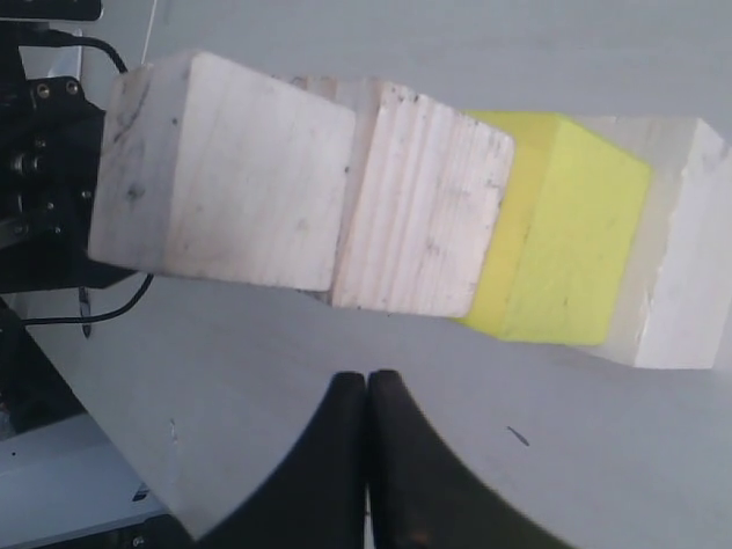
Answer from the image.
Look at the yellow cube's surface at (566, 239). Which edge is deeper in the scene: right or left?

the right edge

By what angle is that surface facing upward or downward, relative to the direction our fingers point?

upward by 7 deg

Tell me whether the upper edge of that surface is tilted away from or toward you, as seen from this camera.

toward me

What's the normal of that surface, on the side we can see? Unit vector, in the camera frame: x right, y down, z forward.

(0.62, 0.23, -0.75)

